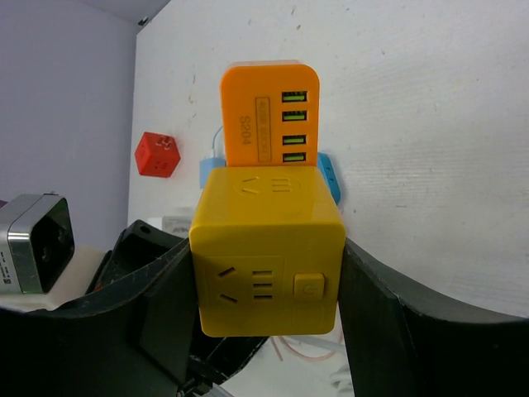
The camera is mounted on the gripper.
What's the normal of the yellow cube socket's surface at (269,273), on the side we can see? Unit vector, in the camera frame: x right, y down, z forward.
x=-0.01, y=0.39, z=-0.92
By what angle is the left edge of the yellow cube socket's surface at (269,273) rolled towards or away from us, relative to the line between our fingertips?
towards us by 1 degree
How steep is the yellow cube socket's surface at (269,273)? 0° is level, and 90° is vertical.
54 degrees
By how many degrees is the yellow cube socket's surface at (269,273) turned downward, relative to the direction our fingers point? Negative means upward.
-27
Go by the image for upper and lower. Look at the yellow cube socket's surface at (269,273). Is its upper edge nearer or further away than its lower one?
nearer
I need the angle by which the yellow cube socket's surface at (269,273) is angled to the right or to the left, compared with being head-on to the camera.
to the right by 1 degree
